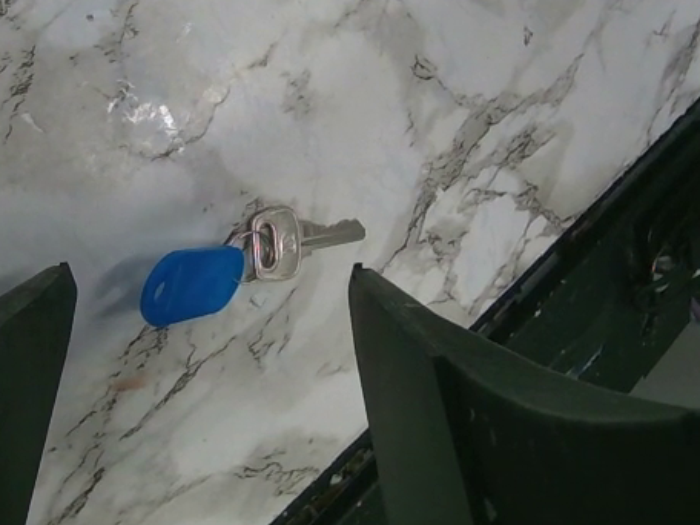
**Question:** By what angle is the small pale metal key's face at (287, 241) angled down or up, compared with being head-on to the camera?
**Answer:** Down by 11 deg

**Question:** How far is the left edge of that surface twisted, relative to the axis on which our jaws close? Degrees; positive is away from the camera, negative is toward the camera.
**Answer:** -35

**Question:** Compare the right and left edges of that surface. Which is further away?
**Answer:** Right

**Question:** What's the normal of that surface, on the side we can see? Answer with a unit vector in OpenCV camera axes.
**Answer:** [0.72, 0.17, -0.68]

